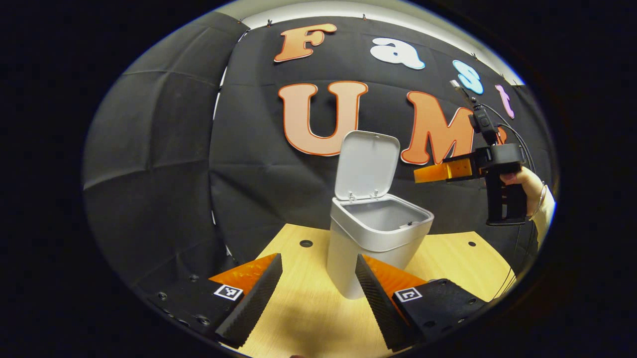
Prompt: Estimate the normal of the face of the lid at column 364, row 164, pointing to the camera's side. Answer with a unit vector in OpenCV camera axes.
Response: x=0.31, y=0.34, z=-0.89

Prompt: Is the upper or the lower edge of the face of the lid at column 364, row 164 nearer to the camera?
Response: upper

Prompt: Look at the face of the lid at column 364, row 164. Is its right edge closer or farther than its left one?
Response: farther

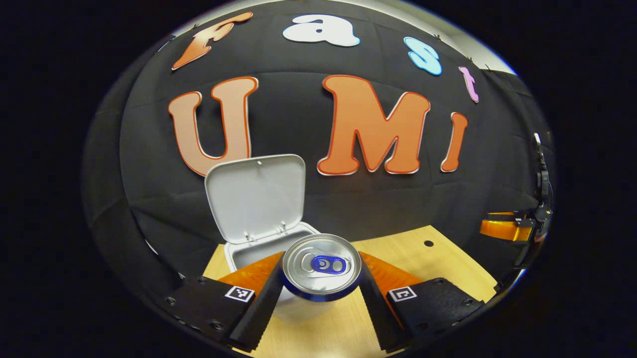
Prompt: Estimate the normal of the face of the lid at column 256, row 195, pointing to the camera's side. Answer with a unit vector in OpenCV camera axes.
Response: x=0.62, y=0.36, z=-0.70

